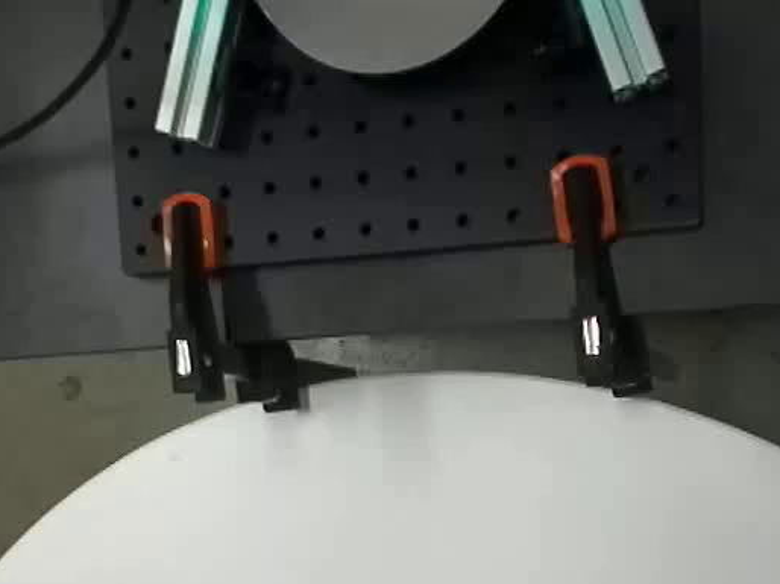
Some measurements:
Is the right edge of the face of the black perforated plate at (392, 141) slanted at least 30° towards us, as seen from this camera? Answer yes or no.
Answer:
No
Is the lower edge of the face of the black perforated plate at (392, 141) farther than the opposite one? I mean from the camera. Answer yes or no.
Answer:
No
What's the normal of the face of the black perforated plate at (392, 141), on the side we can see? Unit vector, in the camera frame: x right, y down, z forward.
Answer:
x=-0.28, y=-0.12, z=-0.95
